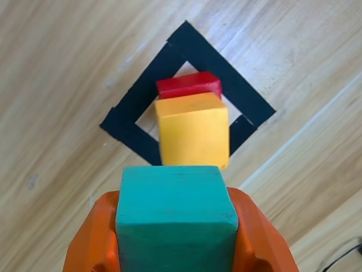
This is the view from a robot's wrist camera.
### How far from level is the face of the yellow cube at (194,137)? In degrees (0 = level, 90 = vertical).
3°

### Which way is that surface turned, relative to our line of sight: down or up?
down

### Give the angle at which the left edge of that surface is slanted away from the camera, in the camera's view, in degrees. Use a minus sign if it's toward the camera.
-7

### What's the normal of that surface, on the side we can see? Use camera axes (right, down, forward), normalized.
[0.08, 0.30, -0.95]

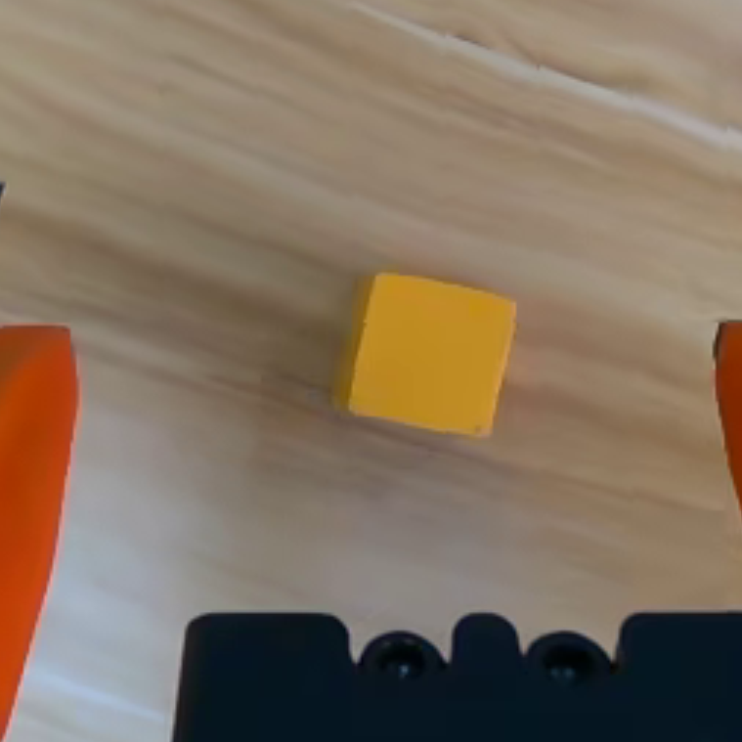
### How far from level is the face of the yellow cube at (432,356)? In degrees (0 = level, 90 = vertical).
0°

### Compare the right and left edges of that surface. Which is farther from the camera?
the right edge

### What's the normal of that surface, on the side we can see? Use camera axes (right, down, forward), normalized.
[0.13, -0.01, -0.99]

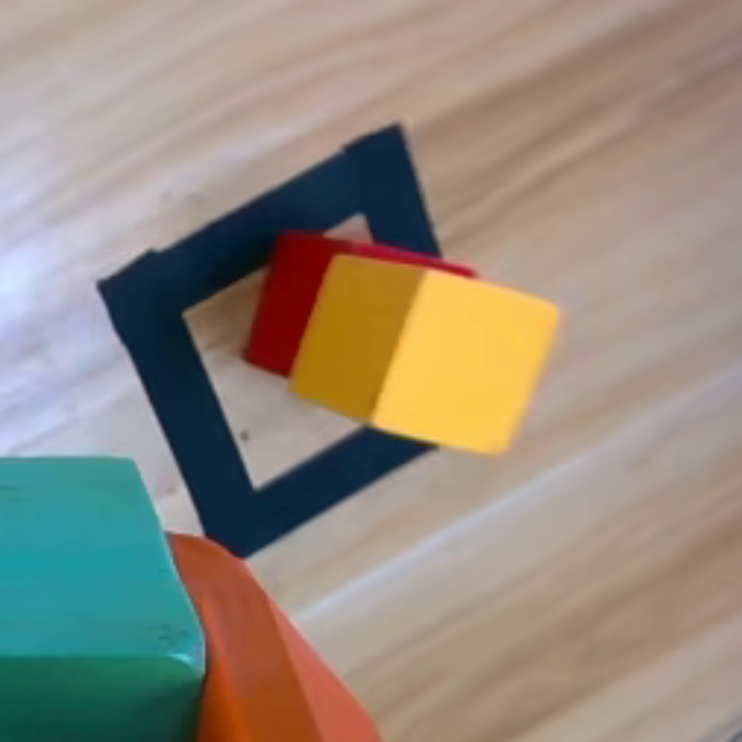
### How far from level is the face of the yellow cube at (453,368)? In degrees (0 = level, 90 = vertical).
9°

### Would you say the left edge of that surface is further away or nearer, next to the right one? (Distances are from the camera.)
nearer

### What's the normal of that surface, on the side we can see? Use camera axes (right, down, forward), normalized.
[0.50, 0.33, -0.80]

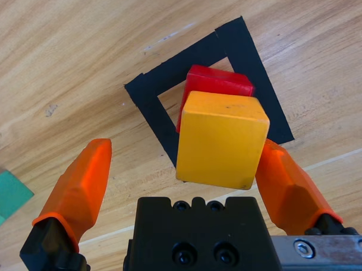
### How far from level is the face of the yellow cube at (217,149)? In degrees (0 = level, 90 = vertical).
13°

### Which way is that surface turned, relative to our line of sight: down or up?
down

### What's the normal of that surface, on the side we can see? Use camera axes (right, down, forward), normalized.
[-0.13, 0.38, -0.92]

